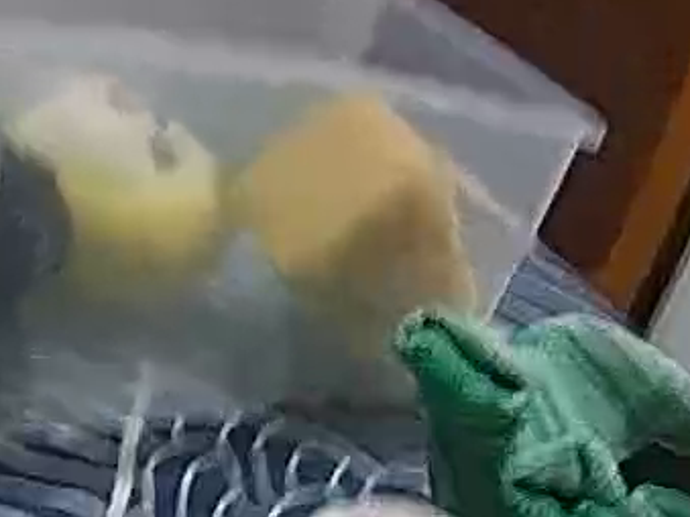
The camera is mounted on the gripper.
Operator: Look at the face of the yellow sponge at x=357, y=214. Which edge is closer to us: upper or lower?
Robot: The upper edge.
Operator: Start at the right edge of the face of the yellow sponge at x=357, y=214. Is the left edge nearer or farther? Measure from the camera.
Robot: Nearer.
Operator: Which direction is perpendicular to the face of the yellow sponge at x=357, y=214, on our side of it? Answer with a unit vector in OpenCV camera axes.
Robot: (0.62, 0.60, -0.51)
